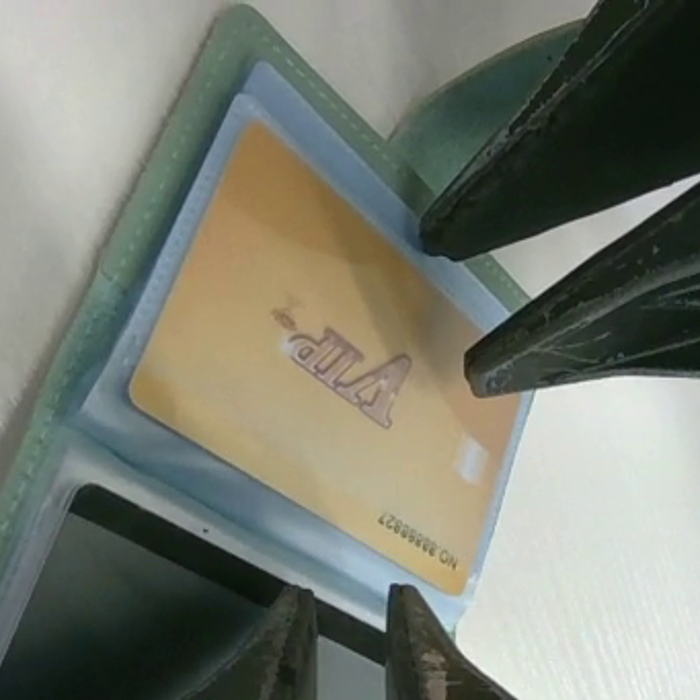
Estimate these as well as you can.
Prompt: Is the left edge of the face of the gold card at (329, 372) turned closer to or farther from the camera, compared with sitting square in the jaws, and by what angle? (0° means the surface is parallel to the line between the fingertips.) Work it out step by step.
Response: Normal (right, down, forward): [0.66, -0.11, -0.74]
Line between the fingertips: [1.00, -0.01, -0.01]
Result: 42° closer

